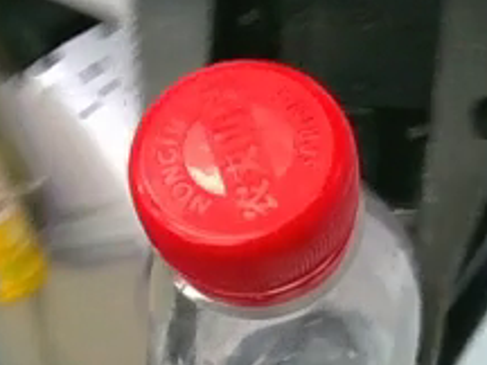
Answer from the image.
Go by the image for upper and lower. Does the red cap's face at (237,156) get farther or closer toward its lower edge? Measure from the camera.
closer
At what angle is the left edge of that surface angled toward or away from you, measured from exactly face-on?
away by 8°
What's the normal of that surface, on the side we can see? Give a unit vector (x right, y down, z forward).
[-0.11, -0.42, -0.90]
